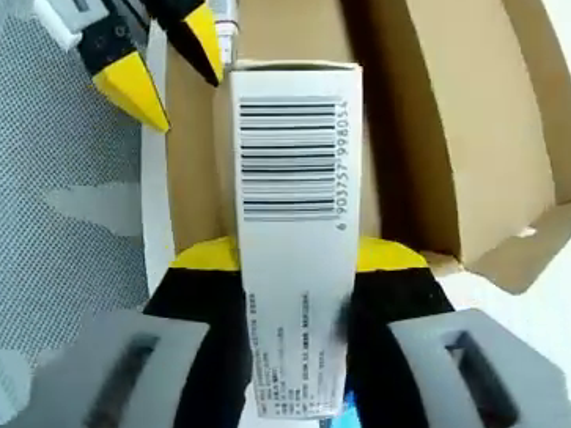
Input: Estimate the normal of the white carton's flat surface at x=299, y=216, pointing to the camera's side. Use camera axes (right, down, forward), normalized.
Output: (0.02, 0.32, -0.95)
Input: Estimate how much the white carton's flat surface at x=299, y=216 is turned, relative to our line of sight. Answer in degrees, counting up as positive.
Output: -19
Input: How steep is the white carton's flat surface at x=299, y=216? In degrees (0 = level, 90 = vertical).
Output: 19°
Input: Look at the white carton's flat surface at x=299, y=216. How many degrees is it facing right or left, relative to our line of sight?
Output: right by 4°
